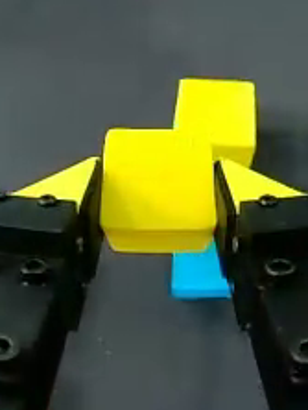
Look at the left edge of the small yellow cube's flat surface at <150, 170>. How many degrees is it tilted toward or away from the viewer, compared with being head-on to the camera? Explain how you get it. Normal (right, down, forward): (-0.02, -0.42, -0.91)
Result: Away by 2°.
